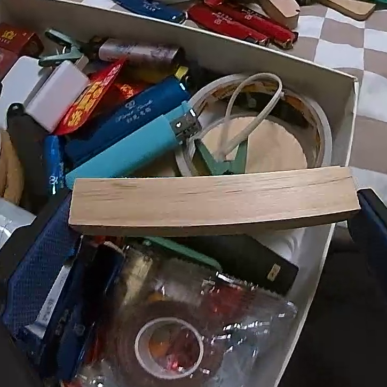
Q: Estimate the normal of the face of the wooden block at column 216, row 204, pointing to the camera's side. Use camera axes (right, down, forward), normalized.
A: (-0.06, -0.48, -0.87)
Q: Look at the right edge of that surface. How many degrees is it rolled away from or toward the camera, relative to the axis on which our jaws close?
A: 1° toward the camera.
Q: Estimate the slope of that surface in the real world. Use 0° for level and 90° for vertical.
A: 6°.
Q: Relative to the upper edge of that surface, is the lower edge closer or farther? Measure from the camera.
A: Closer.
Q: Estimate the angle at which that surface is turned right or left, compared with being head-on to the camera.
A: 0°.
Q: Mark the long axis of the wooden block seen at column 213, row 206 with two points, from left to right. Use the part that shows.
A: column 68, row 205 and column 358, row 192
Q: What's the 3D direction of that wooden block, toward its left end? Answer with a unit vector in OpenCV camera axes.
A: (-1.00, 0.04, 0.05)
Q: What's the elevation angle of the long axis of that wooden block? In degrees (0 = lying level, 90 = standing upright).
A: 1°.
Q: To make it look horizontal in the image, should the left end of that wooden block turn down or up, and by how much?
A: Turn it 3° up.
